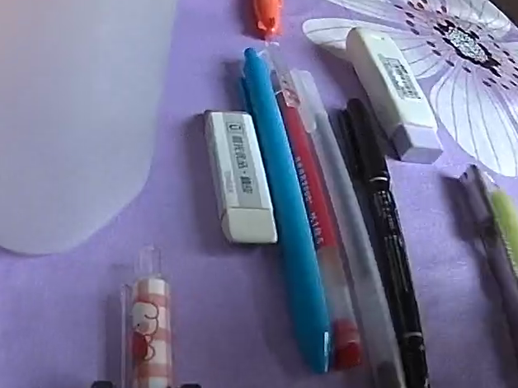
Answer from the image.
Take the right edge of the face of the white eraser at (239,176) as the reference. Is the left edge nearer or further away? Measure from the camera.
Nearer
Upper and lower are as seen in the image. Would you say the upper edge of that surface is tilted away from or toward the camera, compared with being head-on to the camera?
Away
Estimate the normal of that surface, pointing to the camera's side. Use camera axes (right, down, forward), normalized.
x=0.27, y=-0.60, z=-0.75
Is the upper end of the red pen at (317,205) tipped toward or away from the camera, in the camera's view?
Away
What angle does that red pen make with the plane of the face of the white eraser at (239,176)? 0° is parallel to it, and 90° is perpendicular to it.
1°
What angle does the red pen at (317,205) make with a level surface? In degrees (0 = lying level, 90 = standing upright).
3°
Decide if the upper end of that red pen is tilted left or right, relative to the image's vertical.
Left
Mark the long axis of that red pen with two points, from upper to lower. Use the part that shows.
(271,46) and (350,368)
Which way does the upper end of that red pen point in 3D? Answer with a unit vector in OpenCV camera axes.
x=-0.14, y=-0.81, z=0.57
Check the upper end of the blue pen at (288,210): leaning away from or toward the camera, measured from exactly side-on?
Away
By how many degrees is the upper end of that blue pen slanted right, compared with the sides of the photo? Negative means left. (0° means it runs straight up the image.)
-13
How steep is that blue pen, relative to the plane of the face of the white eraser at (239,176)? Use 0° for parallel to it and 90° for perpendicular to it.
1°
